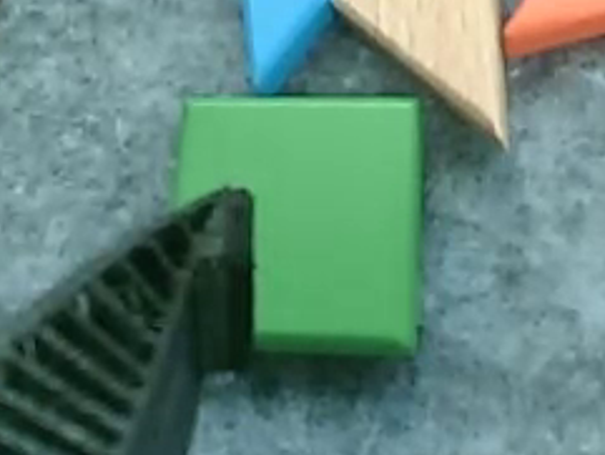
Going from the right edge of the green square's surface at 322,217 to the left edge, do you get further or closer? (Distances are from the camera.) further
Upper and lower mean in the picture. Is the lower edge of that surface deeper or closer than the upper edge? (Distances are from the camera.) closer
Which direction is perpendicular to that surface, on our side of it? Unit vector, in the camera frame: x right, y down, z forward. [-0.19, -0.24, -0.95]
